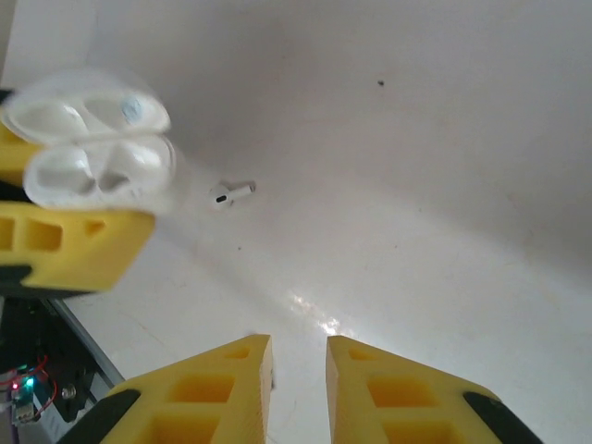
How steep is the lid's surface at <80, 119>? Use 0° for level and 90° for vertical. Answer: 70 degrees
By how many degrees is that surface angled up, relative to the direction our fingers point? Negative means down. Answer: -36
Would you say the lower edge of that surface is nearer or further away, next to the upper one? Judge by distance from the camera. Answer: Further away
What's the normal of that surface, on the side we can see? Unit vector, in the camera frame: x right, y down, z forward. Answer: [0.07, 0.88, -0.46]
